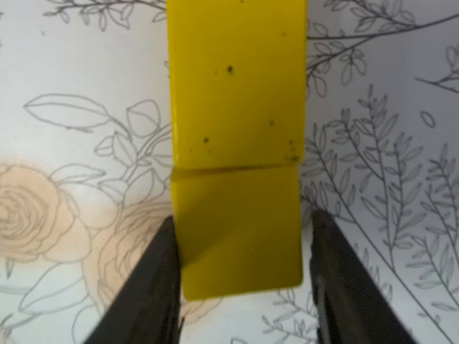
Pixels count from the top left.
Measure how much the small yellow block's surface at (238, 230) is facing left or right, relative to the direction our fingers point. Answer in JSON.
{"direction": "right", "degrees": 5}
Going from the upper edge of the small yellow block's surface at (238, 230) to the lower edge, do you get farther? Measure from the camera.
yes
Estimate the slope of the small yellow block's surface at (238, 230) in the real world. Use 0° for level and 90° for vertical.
1 degree
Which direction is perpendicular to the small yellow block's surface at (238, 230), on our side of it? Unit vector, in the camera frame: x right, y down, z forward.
x=0.03, y=0.49, z=-0.87
